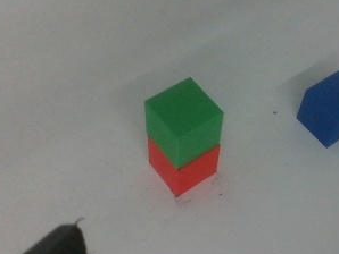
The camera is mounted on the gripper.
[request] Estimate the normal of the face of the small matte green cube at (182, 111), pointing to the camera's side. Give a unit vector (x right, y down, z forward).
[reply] [0.01, -0.58, -0.82]
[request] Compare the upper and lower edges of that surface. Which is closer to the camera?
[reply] Lower
